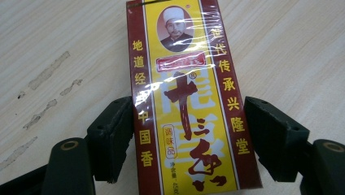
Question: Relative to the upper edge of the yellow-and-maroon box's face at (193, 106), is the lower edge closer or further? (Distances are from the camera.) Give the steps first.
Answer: Normal (right, down, forward): (-0.03, -0.29, -0.96)
Result: closer

